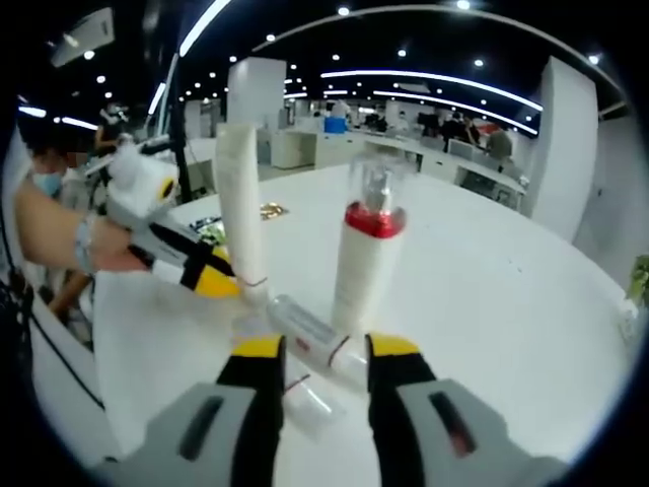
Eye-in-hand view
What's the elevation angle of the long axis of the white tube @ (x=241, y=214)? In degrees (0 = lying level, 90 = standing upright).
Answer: 86°
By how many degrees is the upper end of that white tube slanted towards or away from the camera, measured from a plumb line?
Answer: 4° away
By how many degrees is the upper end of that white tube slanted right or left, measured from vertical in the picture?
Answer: 7° left
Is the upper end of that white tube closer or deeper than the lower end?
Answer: closer
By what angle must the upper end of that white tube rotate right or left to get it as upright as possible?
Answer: turn it 1° right
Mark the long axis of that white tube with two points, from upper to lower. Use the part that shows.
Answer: (x=236, y=122) and (x=257, y=305)
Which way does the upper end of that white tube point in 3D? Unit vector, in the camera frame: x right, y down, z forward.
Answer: x=0.04, y=-0.87, z=-0.48
